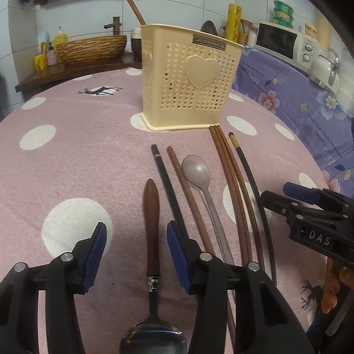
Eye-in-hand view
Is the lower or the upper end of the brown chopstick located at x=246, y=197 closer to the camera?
the lower end
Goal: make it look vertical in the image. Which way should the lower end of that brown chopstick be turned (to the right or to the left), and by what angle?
turn it to the left by 17°
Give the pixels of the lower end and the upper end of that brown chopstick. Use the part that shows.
x=261, y=272 and x=217, y=126
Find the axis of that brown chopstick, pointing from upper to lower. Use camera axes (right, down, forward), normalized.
[0.08, 0.77, -0.63]
